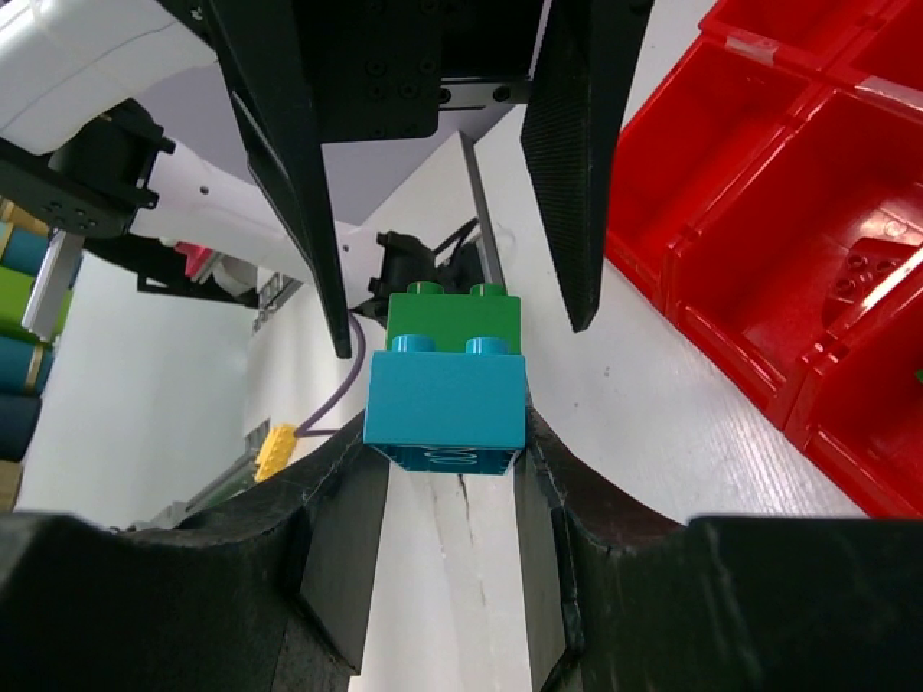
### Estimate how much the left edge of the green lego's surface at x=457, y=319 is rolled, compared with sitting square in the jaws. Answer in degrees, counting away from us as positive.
-5

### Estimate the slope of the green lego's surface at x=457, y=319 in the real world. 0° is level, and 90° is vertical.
50°

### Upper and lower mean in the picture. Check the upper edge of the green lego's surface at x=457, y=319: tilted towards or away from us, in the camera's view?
away from us

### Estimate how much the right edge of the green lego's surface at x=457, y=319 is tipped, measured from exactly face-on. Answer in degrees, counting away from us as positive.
3

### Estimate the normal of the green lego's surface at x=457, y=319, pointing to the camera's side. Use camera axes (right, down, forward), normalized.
x=0.05, y=-0.30, z=-0.95

